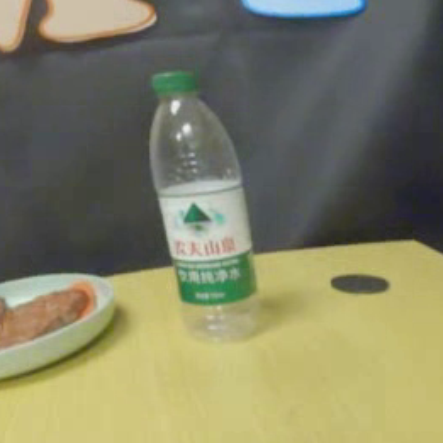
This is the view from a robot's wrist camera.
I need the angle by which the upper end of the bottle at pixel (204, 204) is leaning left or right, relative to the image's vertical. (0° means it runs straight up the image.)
12° left.
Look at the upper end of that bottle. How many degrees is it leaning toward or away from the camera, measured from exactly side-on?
1° toward.
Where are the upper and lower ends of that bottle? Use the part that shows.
(172, 72) and (227, 339)
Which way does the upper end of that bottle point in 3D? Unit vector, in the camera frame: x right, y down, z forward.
(-0.14, -0.99, -0.06)
